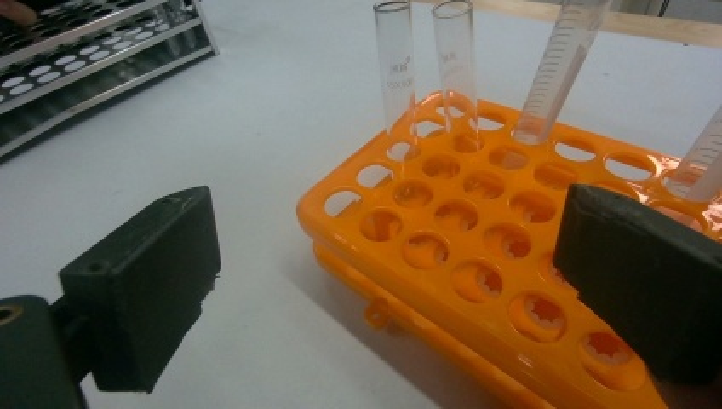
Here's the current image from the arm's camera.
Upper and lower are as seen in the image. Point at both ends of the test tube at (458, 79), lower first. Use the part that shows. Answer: (465, 150) and (450, 0)
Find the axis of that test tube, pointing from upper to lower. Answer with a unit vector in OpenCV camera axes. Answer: x=0.28, y=0.63, z=0.72
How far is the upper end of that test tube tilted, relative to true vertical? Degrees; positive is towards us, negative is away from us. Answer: 3
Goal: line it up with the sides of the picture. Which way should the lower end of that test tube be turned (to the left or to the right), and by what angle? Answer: Turn it 6 degrees left
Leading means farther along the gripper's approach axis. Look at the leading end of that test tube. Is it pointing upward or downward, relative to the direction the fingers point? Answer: Down
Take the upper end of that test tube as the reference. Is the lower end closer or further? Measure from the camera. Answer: Further
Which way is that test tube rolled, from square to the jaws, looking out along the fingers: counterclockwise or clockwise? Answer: CCW
